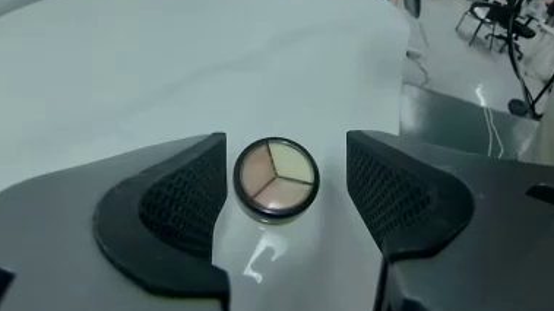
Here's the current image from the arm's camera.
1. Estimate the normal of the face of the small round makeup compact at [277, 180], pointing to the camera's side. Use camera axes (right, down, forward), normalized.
(0.10, -0.42, -0.90)
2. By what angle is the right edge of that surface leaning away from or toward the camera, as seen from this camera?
6° away
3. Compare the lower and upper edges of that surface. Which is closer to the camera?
Lower
